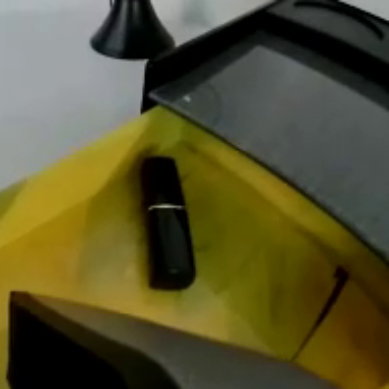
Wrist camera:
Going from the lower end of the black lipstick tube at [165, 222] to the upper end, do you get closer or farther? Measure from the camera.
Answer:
farther
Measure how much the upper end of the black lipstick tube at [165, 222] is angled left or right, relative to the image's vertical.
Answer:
7 deg left
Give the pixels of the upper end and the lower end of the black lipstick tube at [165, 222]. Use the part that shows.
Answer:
[154, 156] and [171, 290]
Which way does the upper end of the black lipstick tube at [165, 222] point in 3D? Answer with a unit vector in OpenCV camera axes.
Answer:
[-0.18, -0.81, 0.55]
